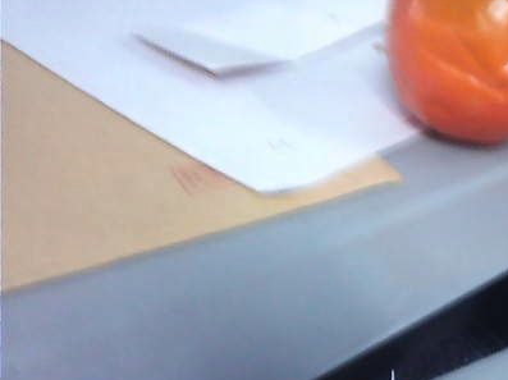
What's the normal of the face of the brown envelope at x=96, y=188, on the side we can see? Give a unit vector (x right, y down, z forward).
x=0.01, y=-0.80, z=-0.60
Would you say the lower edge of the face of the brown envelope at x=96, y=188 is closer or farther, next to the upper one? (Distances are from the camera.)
closer
